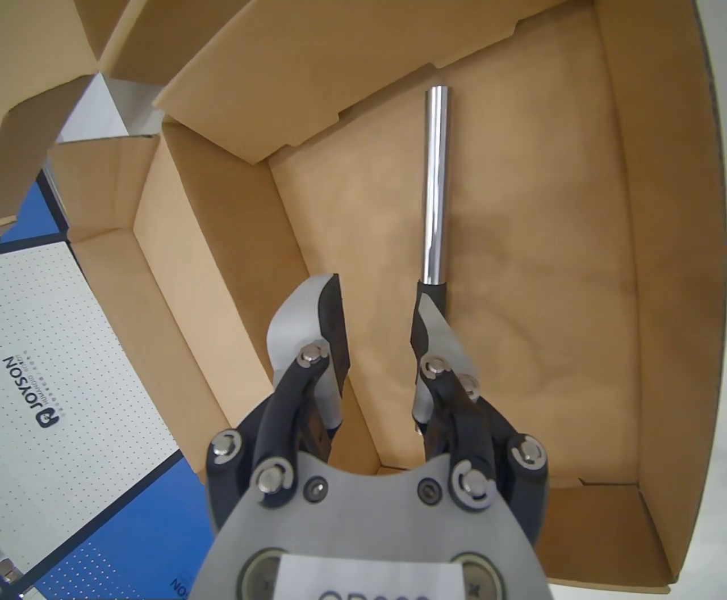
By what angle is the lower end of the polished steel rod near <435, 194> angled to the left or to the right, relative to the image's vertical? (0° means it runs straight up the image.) To the left by 1 deg.
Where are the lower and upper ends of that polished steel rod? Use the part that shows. <433, 284> and <437, 85>
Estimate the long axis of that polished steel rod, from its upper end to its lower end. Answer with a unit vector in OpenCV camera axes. [0.05, 0.95, 0.32]
